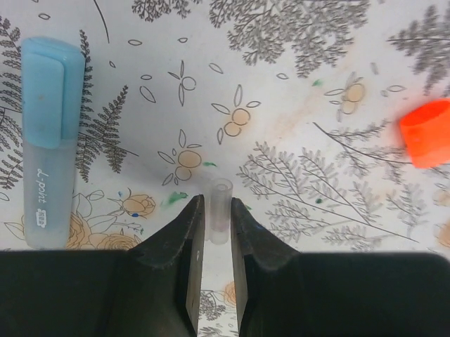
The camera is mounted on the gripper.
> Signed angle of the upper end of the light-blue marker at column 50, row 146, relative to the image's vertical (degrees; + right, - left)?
1
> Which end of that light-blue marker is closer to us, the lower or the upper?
upper
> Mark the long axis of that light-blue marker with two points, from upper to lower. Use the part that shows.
column 53, row 39 and column 47, row 249
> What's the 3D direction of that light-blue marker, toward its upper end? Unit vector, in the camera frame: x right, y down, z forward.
x=0.34, y=-0.81, z=-0.48
